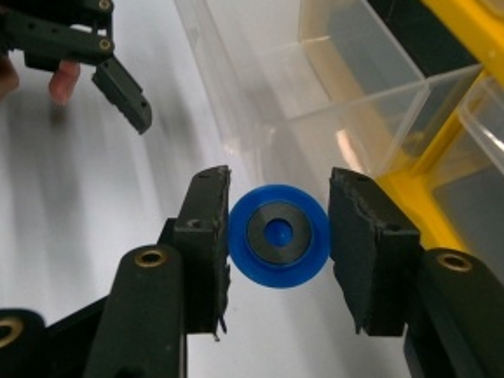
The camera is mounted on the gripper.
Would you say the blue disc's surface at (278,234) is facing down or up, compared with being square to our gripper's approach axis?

Up

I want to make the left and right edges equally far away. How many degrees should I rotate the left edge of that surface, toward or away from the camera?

Turn it 5° away from the camera

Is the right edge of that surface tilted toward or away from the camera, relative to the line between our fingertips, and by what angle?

1° toward the camera

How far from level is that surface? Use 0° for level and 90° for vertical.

7°

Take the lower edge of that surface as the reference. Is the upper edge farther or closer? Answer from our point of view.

Farther

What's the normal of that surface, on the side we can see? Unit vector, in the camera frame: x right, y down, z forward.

[0.02, -0.33, -0.94]

